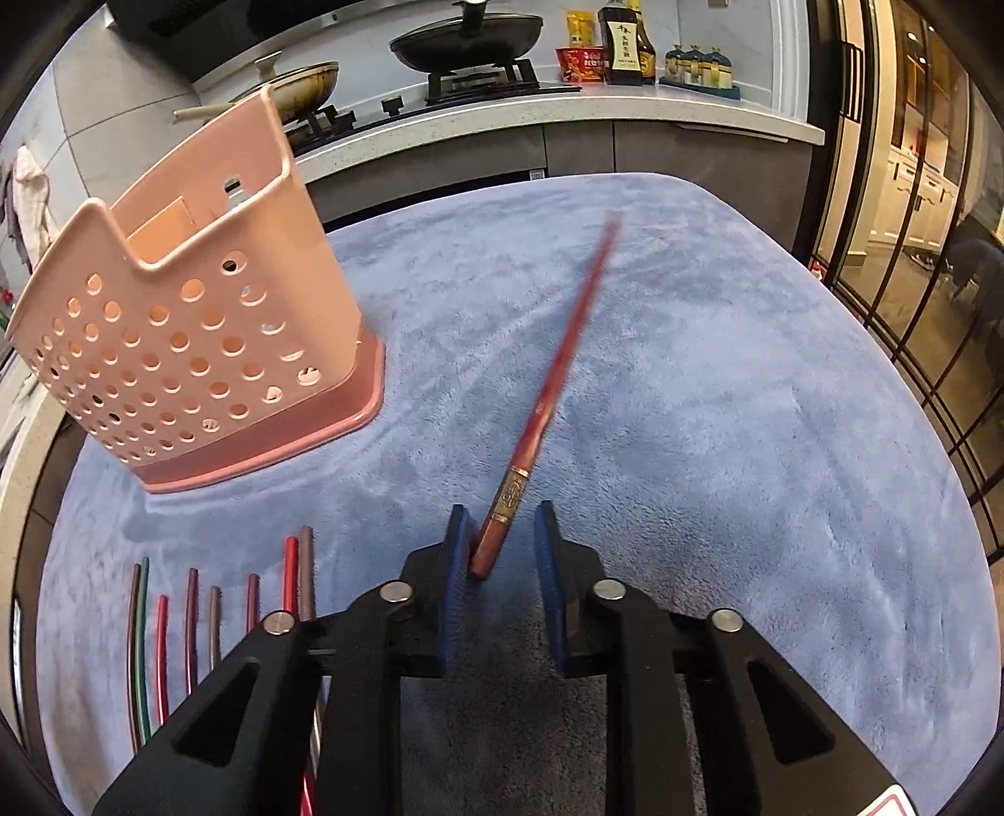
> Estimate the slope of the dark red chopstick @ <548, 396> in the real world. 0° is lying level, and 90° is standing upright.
1°
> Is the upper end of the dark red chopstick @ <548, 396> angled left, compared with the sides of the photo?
no
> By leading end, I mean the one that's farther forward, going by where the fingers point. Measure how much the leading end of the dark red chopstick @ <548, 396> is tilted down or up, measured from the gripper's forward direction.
up by 41°
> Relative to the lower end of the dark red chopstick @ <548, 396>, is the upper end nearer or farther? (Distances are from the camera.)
farther
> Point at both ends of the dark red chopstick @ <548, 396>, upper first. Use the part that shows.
<616, 213> and <474, 578>
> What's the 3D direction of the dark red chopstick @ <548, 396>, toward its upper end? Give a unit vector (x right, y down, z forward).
(0.36, -0.75, 0.56)
